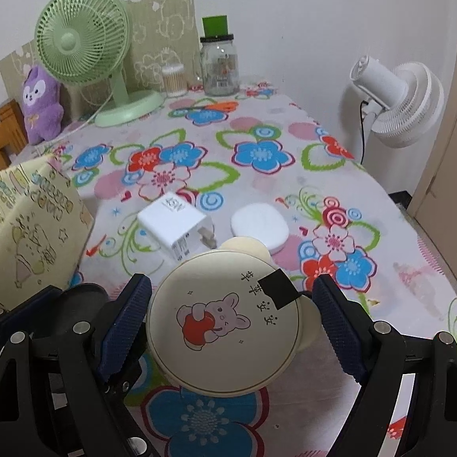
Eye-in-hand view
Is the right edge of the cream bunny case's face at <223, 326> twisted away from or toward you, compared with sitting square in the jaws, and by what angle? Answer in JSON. {"direction": "toward", "degrees": 5}
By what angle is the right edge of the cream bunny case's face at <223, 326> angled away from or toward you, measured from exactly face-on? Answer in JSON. {"direction": "toward", "degrees": 7}
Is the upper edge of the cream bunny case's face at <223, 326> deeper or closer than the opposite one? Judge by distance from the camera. Deeper.
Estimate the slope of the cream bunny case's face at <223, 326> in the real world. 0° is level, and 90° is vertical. 8 degrees.
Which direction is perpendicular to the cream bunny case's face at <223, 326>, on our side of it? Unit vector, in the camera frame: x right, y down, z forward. x=-0.09, y=-0.54, z=-0.84
